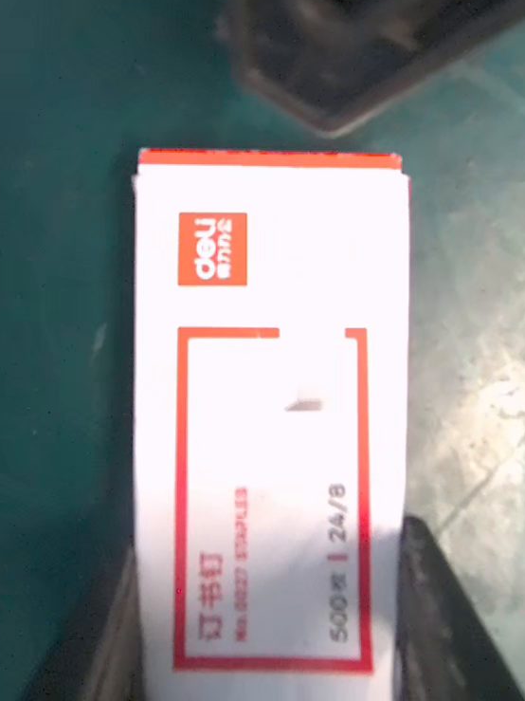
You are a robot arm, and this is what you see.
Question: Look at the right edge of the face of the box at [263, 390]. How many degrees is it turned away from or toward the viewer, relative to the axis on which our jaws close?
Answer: 0°

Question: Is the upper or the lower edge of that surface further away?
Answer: lower

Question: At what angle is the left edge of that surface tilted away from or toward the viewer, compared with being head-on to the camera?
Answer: 0°

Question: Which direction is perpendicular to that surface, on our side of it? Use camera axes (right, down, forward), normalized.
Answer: [0.01, 0.20, -0.98]

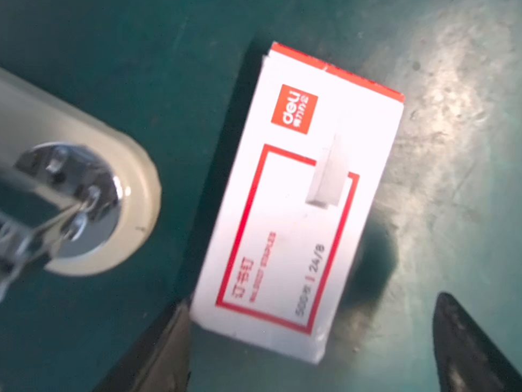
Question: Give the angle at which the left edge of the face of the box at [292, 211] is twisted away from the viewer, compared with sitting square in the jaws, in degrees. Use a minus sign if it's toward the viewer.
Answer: -4

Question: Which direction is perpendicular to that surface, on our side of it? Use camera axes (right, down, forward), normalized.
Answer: [-0.04, 0.31, -0.95]

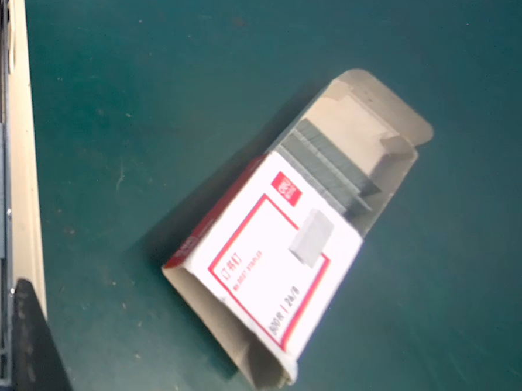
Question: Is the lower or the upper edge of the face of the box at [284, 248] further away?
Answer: upper

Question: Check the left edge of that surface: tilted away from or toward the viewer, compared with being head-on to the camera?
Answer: toward

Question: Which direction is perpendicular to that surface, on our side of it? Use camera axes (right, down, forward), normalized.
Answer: [0.65, -0.40, -0.65]

